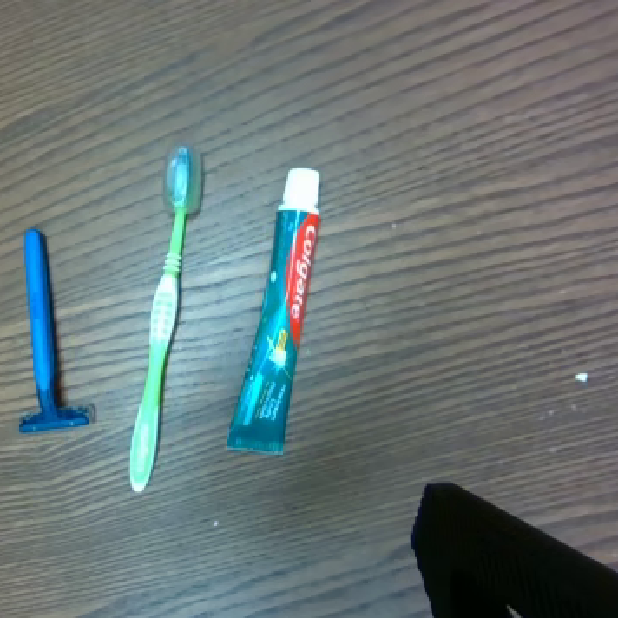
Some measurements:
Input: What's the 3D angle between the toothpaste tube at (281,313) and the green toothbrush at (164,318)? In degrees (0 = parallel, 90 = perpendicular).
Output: 2°
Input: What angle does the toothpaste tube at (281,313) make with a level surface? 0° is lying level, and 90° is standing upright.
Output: 3°
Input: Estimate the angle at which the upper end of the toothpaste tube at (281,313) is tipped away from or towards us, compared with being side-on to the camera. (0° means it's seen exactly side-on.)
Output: away by 1°
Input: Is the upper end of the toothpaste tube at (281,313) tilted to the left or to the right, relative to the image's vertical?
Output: right
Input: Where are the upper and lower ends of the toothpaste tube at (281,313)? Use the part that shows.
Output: (307,170) and (255,454)
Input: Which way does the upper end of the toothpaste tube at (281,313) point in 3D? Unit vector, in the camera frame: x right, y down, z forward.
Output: [0.17, -0.98, 0.03]
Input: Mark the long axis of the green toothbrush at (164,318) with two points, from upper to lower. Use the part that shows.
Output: (191,147) and (136,490)
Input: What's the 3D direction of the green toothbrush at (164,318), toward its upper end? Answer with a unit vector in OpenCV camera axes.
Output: [0.15, -0.99, 0.06]
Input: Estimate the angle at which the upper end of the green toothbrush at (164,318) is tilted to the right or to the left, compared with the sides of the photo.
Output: right by 9°
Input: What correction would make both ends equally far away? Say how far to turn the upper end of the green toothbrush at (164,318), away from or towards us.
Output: 0°
